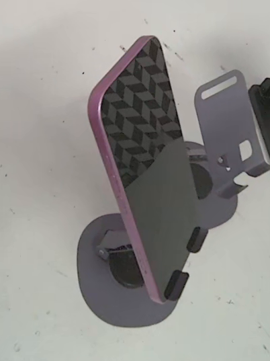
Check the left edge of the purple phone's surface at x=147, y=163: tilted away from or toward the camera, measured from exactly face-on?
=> toward
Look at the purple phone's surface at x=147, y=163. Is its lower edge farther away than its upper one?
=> yep
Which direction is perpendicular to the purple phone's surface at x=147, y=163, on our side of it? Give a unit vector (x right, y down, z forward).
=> (0.85, 0.19, -0.49)
